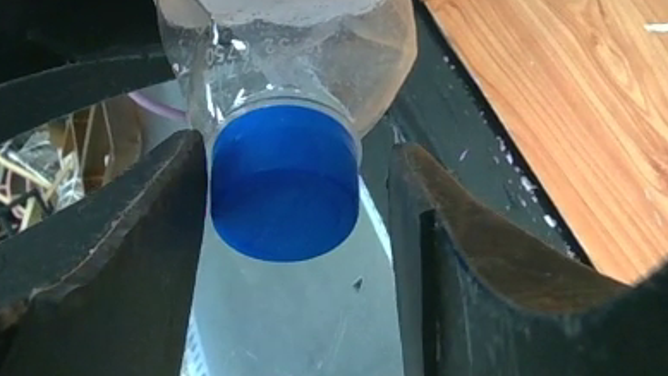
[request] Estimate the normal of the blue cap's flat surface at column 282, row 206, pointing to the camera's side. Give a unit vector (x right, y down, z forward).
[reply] (0.03, 0.64, -0.77)
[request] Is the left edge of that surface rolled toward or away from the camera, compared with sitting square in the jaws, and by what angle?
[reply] 2 degrees toward
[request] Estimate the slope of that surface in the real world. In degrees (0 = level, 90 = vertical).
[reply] 66 degrees
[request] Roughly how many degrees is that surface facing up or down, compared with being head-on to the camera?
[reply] 41 degrees down
